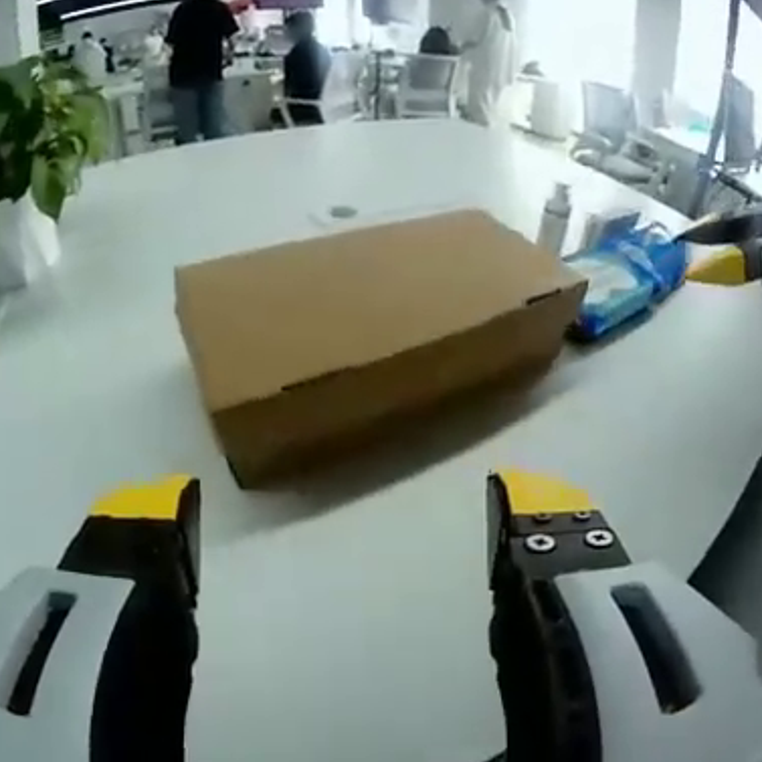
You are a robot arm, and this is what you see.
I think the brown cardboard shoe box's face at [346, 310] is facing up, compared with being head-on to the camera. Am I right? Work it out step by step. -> Normal (right, down, forward): (0.06, -0.68, -0.73)
Result: yes
